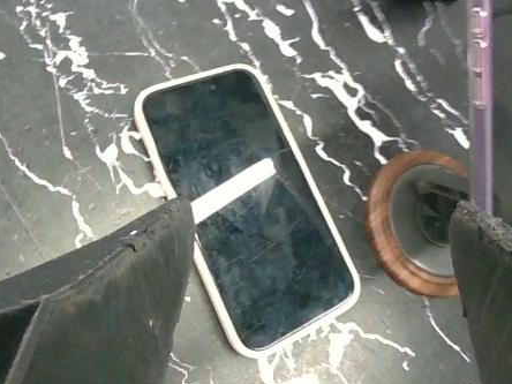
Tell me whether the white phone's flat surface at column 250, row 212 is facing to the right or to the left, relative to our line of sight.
Right

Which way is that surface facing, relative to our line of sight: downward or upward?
Up

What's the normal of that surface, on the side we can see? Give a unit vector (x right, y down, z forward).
x=0.25, y=-0.25, z=-0.93

